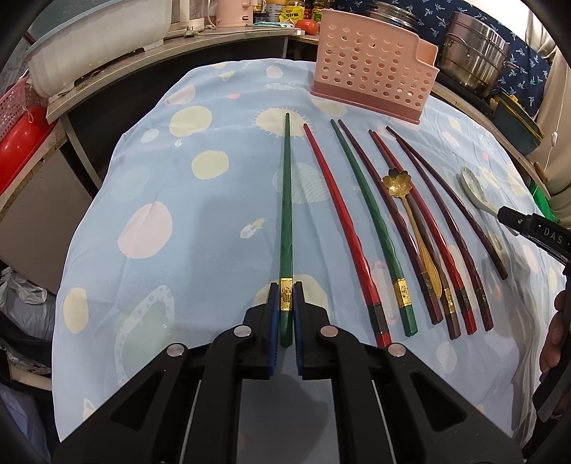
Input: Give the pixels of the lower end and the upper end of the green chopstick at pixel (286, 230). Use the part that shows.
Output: (285, 347) and (287, 113)
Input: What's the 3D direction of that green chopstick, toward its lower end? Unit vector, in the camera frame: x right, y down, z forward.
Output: (-0.01, 0.83, -0.56)
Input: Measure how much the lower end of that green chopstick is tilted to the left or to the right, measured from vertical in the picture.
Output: 0 degrees
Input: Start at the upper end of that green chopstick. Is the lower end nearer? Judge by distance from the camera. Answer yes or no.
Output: yes
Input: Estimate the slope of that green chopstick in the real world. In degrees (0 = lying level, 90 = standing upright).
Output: 2 degrees
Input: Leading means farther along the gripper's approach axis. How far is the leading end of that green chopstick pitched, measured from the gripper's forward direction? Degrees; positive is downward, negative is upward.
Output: -41
